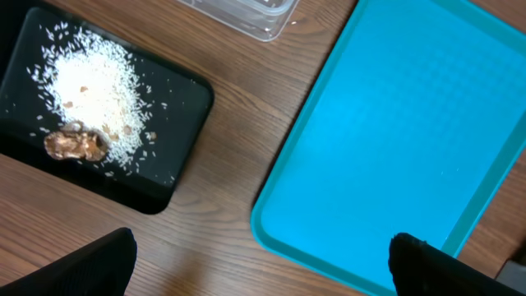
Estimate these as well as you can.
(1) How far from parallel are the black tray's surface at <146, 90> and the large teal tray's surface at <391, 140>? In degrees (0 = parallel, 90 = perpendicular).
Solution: 1°
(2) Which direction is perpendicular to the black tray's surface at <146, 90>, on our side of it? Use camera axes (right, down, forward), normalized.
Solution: [0.06, 0.15, -0.99]
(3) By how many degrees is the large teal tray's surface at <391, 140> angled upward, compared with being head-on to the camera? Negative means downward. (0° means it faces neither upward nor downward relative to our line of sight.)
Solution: -8
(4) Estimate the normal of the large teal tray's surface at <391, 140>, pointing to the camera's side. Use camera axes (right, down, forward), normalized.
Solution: [0.04, 0.14, -0.99]
